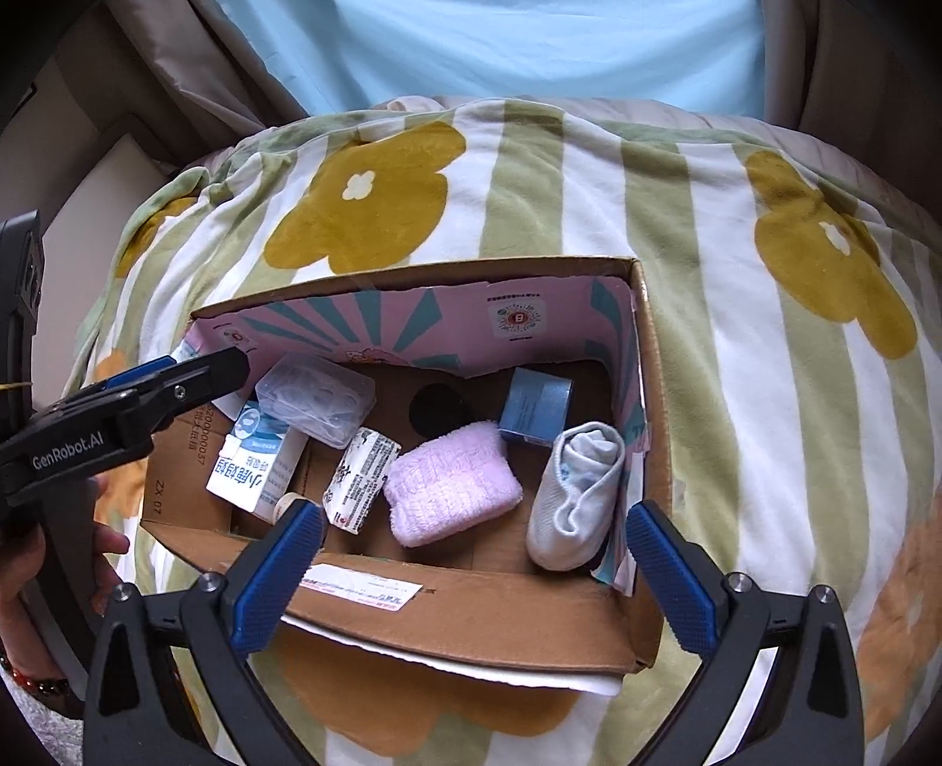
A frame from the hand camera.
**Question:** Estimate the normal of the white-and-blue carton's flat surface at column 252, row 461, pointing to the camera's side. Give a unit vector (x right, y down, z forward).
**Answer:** (-0.17, -0.57, -0.80)

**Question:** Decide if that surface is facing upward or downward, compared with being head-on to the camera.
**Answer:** up

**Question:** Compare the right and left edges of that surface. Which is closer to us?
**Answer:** right

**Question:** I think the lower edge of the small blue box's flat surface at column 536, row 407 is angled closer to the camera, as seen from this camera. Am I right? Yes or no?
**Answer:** yes

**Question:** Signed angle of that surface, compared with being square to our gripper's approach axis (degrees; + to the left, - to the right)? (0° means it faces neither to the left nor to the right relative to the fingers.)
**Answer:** 16

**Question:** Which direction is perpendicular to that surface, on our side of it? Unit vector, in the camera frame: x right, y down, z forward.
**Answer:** (-0.23, -0.36, -0.90)

